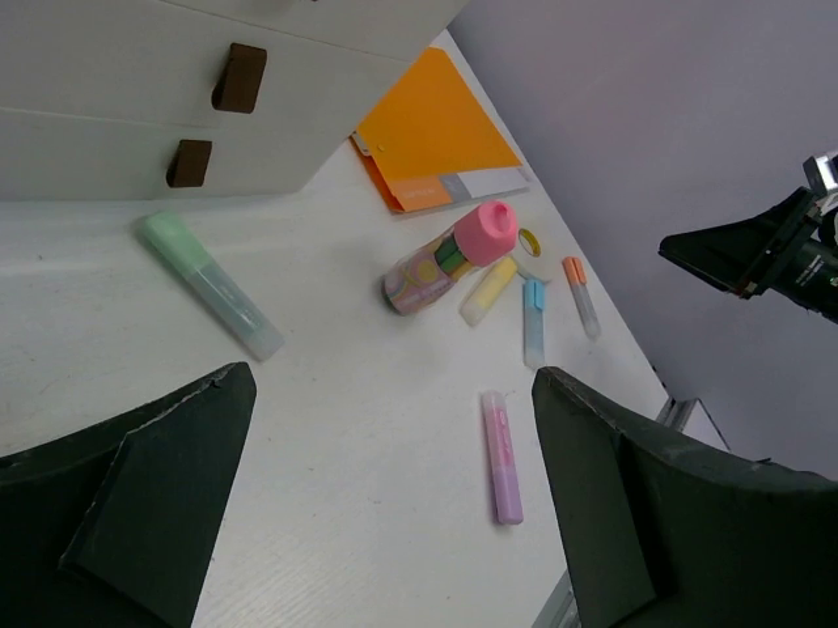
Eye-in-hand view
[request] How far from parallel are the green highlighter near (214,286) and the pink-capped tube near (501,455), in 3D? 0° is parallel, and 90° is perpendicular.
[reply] 59°
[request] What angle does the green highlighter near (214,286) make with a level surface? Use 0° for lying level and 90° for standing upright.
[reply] 4°
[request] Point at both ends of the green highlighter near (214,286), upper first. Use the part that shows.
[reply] (148,215) and (274,351)
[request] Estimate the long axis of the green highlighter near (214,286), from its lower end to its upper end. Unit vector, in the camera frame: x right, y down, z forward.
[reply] [-0.61, -0.75, -0.25]
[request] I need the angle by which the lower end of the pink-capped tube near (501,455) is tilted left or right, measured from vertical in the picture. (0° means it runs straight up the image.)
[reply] Right by 8°
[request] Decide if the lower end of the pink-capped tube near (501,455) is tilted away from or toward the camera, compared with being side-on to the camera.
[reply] Toward the camera
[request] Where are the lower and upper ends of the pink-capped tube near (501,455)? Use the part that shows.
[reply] (511,524) and (491,391)
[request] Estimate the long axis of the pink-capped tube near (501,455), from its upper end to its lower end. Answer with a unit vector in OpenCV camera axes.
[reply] [0.06, 0.82, -0.57]
